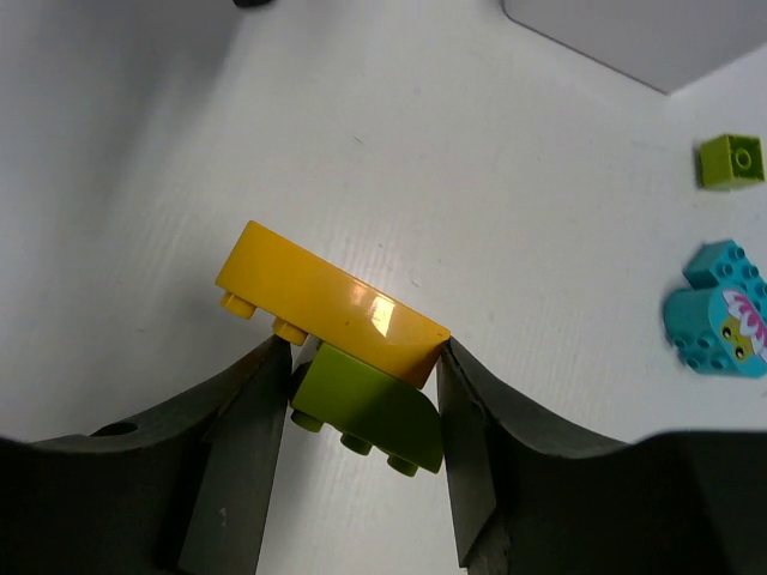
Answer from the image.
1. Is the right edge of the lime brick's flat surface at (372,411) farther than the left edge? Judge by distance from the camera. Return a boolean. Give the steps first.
Normal (right, down, forward): x=0.19, y=-0.05, z=-0.98
Result: True
